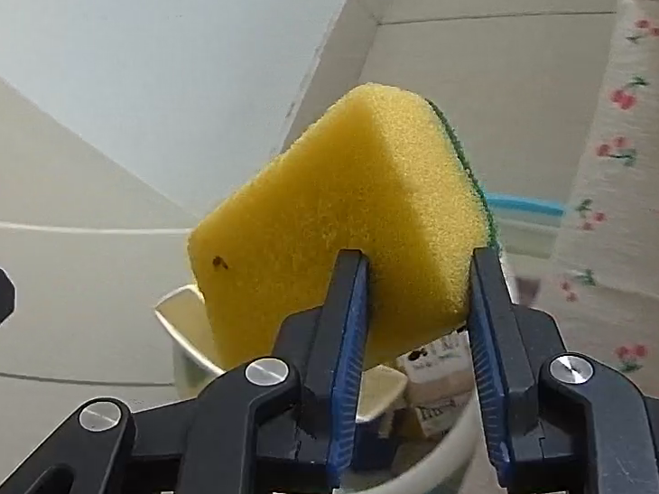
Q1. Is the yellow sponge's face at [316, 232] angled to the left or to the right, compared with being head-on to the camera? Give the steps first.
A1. Normal (right, down, forward): x=-0.66, y=0.05, z=-0.75
Result: To the left

